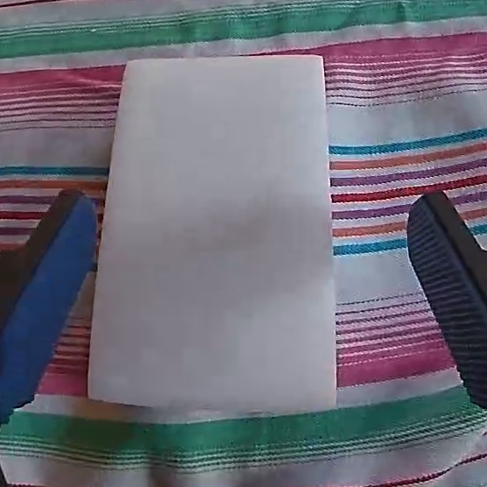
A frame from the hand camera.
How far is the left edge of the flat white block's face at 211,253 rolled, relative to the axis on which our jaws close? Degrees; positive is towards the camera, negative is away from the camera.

0

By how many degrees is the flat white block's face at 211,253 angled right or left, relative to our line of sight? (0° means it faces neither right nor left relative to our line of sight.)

3 degrees left

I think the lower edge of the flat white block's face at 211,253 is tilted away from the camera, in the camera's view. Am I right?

no

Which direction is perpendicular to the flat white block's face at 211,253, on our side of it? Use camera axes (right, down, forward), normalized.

[0.00, -0.24, -0.97]

